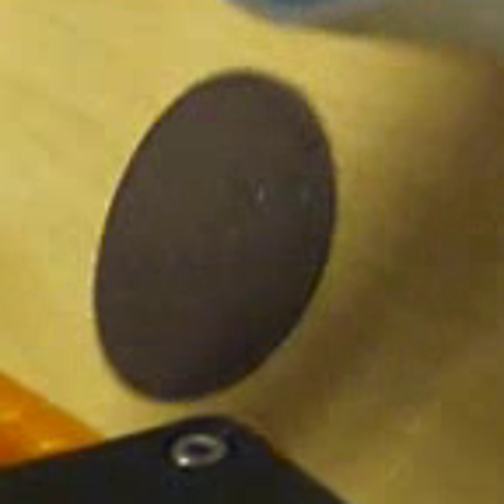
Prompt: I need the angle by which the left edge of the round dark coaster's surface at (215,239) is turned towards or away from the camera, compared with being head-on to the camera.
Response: 52° away from the camera

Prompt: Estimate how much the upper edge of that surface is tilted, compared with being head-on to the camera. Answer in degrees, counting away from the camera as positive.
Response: 1

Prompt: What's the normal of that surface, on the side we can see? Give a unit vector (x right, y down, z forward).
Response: (-0.77, 0.00, -0.64)

